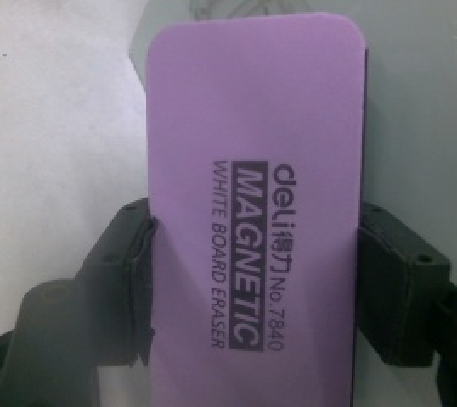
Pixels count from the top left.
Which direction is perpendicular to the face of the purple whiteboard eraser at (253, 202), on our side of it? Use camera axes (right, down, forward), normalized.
(-0.07, 0.14, -0.99)

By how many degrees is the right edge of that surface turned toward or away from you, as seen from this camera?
0°.

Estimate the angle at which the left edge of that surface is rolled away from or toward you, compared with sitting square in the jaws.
Away by 6°.

